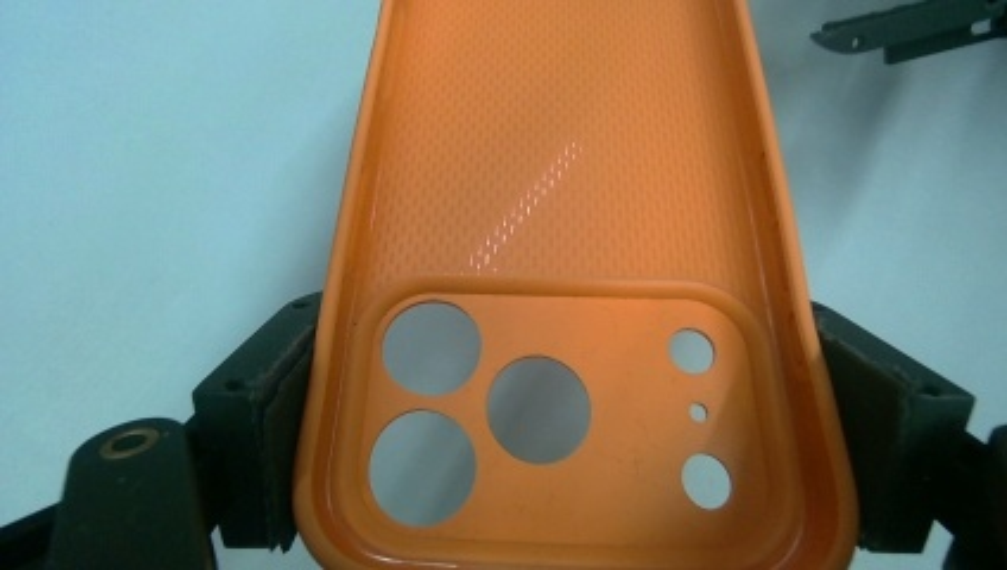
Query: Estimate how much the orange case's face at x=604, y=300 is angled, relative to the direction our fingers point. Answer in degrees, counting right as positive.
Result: 3
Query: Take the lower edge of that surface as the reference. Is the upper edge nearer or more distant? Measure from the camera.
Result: More distant.
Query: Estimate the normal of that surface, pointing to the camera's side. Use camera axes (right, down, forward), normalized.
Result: [0.04, -0.39, -0.92]
